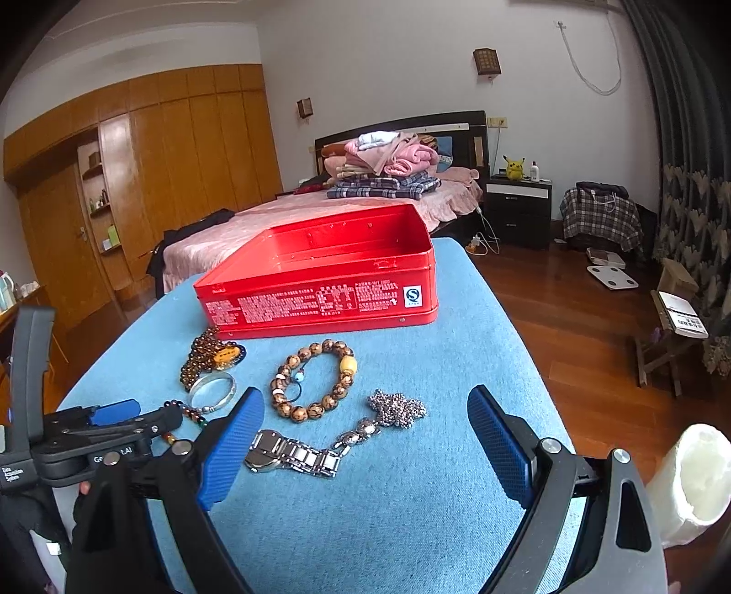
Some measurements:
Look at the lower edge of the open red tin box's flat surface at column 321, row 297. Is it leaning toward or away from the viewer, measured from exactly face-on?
Away.
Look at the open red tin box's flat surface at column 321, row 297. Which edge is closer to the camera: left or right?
Right.
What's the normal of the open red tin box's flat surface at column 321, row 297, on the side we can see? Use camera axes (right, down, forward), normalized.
(-0.08, 0.47, -0.88)
